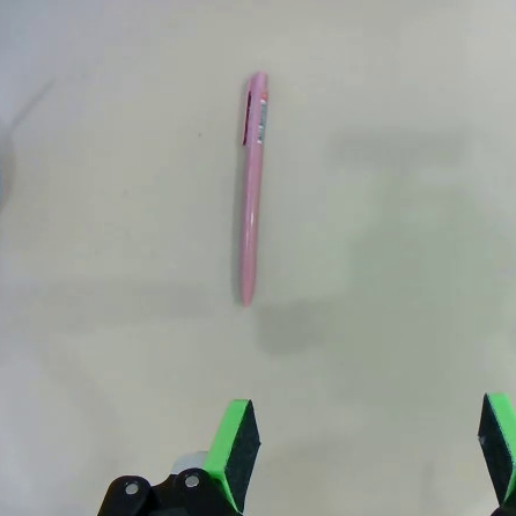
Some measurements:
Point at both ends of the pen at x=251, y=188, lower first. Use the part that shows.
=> x=248, y=306 and x=260, y=72
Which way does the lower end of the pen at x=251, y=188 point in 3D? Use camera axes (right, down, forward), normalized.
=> x=-0.02, y=0.99, z=0.15
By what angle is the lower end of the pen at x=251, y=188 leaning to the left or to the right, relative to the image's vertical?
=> To the left by 3 degrees.
